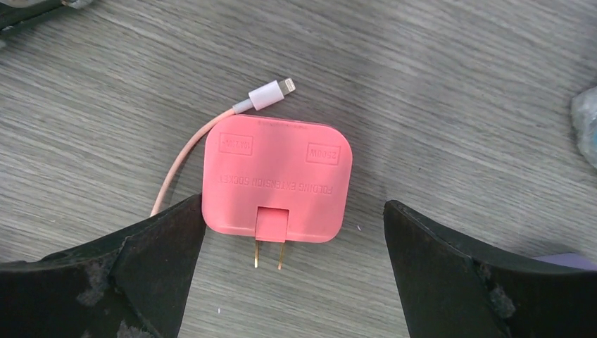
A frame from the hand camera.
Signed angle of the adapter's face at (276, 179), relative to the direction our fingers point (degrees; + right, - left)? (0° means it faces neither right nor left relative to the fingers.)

3

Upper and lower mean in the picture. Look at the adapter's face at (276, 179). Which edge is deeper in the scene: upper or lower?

lower

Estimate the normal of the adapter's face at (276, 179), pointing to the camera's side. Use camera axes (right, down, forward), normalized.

(0.04, 0.19, -0.98)

